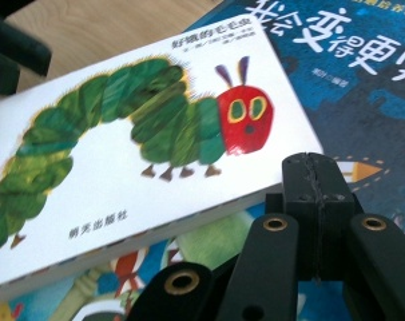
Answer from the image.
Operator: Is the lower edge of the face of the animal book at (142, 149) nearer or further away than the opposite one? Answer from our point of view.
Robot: nearer
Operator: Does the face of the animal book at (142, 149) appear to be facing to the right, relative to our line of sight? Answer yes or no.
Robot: no
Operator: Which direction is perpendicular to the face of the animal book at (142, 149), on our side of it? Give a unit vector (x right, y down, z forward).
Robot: x=-0.39, y=-0.52, z=-0.76
